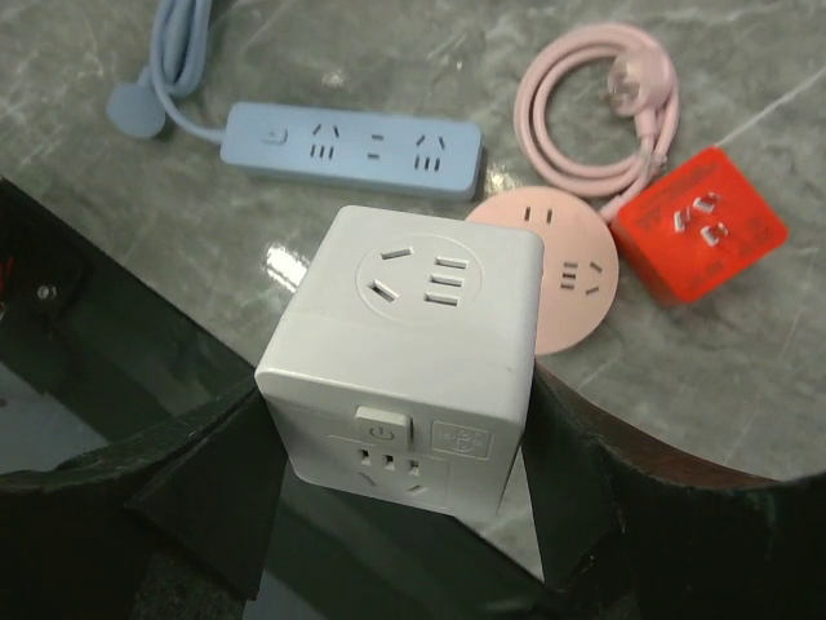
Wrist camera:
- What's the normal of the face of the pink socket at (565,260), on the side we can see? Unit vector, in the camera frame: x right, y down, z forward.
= [-0.24, 0.02, -0.97]
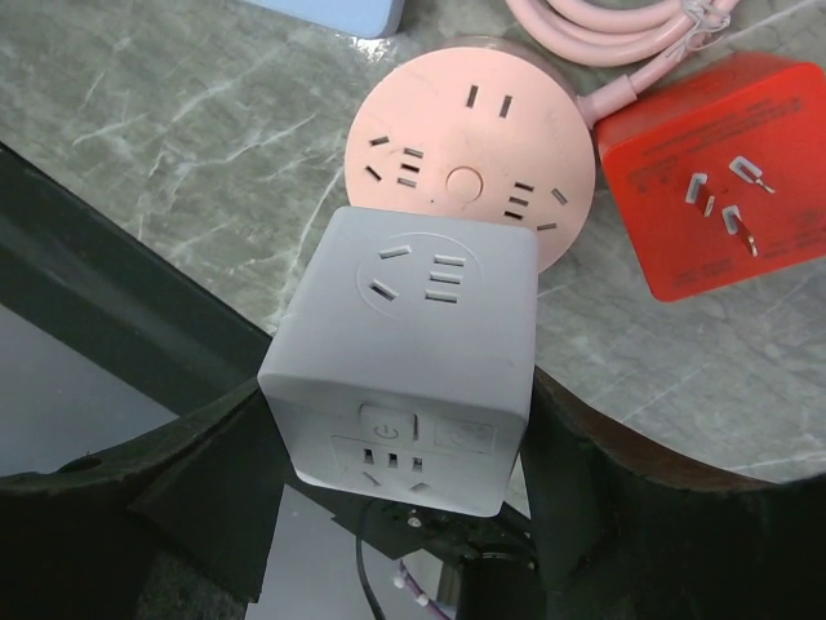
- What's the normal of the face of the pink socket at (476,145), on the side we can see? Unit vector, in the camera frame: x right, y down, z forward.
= [-0.22, 0.54, -0.81]
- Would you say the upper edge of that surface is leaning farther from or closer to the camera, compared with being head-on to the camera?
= Closer to the camera.
